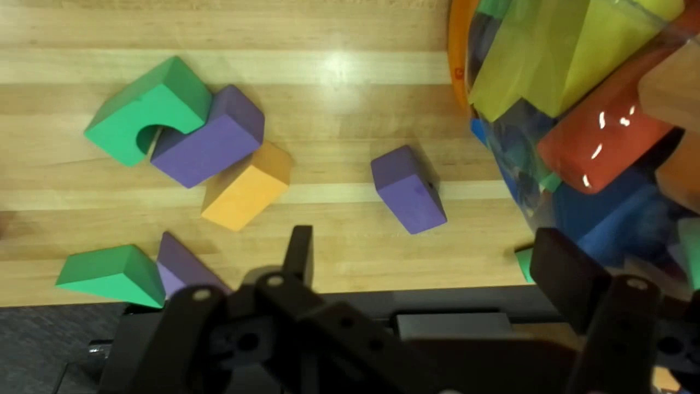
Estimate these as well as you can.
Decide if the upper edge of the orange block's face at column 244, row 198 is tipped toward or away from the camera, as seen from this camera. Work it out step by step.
Normal (right, down, forward): (0.11, 0.74, -0.67)
Result: Toward
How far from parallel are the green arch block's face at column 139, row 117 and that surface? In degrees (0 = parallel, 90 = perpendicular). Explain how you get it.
Normal (right, down, forward): (0.09, 0.74, -0.67)
Other normal: (0.11, 0.74, -0.67)
Result: 1°
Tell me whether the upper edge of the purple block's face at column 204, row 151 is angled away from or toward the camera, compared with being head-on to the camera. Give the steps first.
Normal (right, down, forward): (0.08, 0.71, -0.70)
Result: Toward
